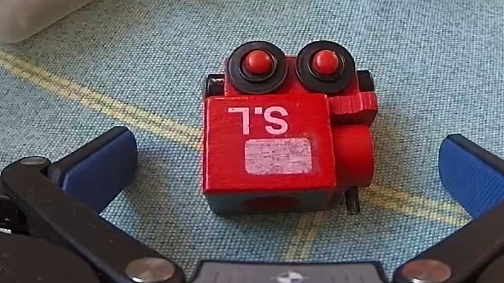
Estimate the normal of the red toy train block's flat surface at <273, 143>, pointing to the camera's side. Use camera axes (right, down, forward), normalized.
[-0.01, -0.37, -0.93]
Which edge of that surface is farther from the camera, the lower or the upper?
the upper edge
